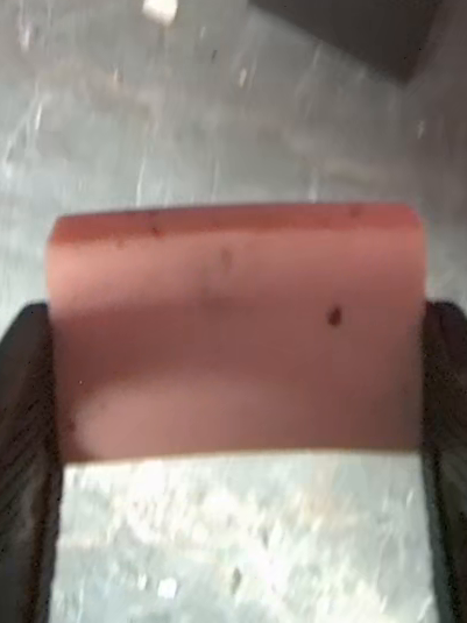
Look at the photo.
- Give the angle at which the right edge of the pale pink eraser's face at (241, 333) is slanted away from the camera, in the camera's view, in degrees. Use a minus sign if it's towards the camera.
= 1
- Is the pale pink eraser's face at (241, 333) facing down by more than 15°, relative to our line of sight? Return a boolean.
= true
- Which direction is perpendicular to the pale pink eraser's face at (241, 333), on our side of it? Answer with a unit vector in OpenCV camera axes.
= (0.00, 0.44, -0.90)
